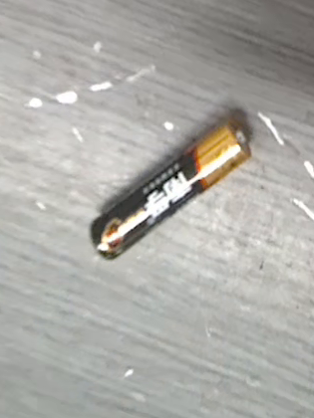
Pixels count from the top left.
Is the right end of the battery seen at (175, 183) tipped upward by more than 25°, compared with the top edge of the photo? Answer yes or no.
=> Yes
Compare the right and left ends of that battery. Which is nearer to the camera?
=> The right end
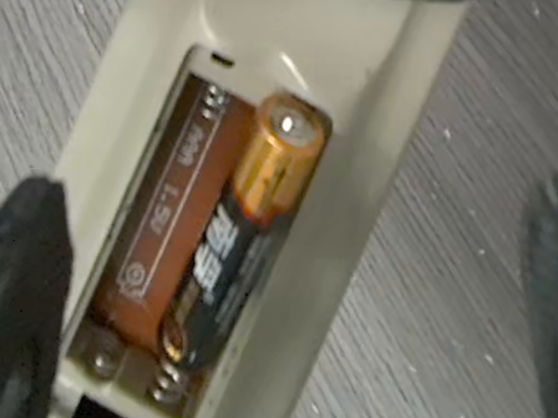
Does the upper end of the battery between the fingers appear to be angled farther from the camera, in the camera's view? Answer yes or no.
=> No
